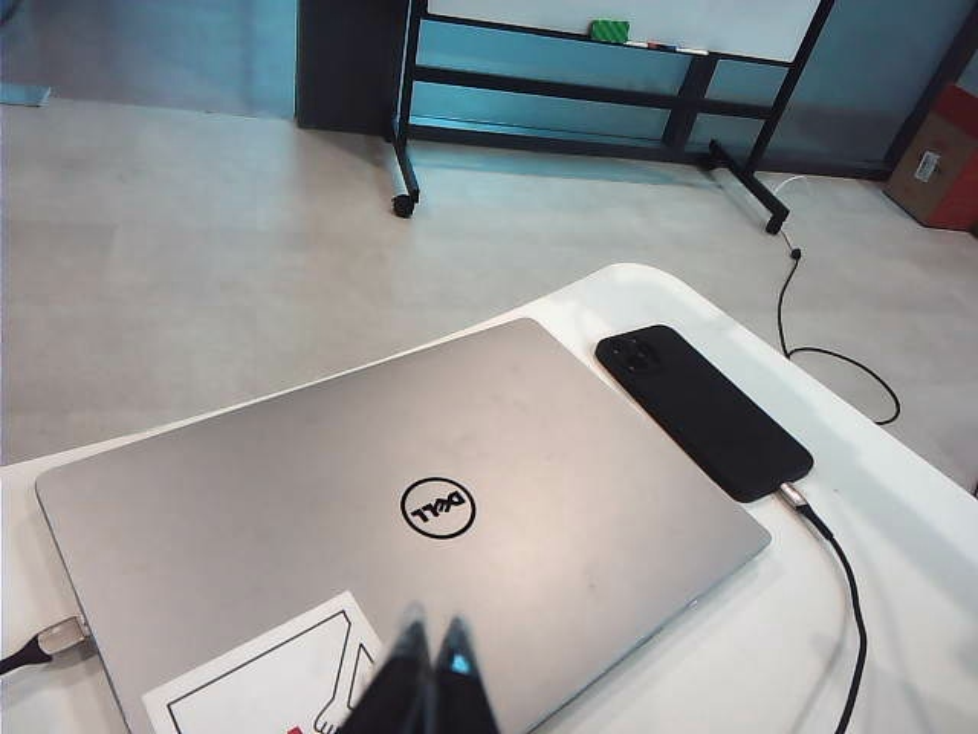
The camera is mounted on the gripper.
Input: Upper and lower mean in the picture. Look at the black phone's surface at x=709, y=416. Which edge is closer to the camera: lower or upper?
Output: The lower edge.
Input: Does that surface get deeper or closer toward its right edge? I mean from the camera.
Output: Deeper.
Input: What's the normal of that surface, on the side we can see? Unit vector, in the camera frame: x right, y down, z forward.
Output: x=0.18, y=-0.74, z=-0.65
